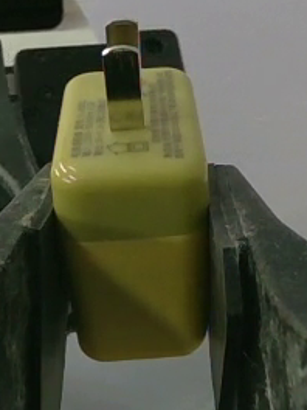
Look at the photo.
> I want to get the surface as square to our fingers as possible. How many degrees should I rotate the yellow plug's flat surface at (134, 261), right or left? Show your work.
Normal (right, down, forward): [0.01, 0.52, -0.85]
Fingers: [0.01, -0.86, 0.50]
Result: Turn it 1° left.
